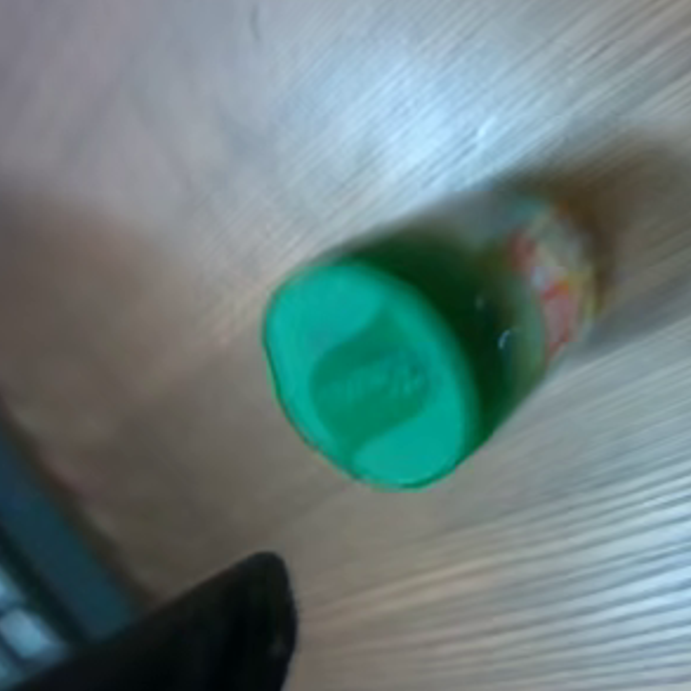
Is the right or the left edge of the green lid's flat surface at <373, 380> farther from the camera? the left edge
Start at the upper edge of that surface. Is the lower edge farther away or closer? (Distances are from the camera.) farther away
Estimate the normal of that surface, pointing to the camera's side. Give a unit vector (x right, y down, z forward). x=-0.62, y=0.41, z=-0.67
